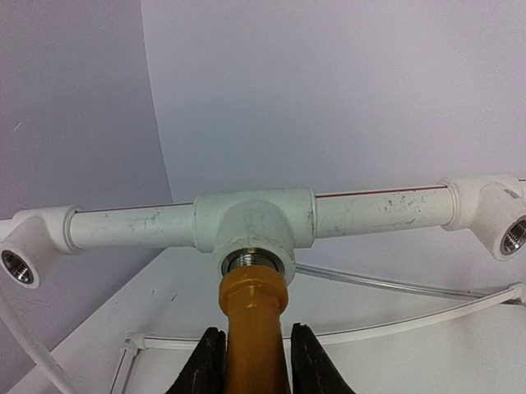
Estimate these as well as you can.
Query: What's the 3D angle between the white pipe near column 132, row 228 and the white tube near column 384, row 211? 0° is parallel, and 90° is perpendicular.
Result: 3 deg
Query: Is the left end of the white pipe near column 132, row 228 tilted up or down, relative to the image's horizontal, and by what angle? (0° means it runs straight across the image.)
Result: 2 deg down
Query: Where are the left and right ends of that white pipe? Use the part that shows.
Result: column 69, row 230 and column 193, row 225
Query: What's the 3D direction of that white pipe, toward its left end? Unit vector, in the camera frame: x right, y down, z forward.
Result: (-1.00, 0.07, 0.04)
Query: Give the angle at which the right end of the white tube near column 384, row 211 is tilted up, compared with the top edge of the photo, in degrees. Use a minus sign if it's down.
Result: 7
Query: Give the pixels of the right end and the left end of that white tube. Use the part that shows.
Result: column 453, row 203 and column 315, row 219
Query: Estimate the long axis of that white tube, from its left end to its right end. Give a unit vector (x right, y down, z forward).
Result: (0.99, -0.10, -0.07)
